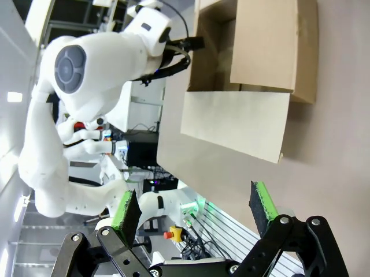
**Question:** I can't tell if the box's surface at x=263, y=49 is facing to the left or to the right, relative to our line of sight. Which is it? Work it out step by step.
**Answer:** Normal (right, down, forward): x=-0.60, y=0.05, z=-0.80
Result: left

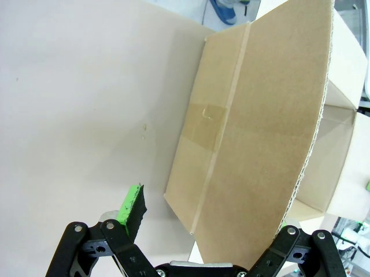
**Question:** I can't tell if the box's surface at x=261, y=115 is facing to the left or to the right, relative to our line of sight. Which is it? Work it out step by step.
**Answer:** Normal (right, down, forward): x=-0.95, y=-0.18, z=-0.23
Result: left

